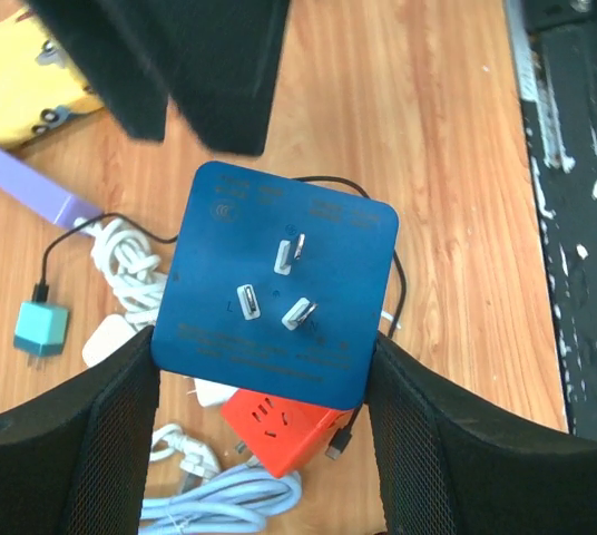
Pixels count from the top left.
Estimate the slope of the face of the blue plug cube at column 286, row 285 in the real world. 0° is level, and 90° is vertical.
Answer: 24 deg
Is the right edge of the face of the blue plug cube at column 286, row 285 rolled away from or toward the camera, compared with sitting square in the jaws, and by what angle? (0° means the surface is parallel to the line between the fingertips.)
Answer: away from the camera by 2 deg
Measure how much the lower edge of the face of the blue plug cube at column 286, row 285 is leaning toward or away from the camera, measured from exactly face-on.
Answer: toward the camera by 6 deg
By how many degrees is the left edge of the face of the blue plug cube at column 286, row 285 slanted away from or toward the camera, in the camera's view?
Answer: toward the camera by 3 deg
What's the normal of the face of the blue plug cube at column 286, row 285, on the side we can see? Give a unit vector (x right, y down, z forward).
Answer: x=0.08, y=-0.15, z=-0.99
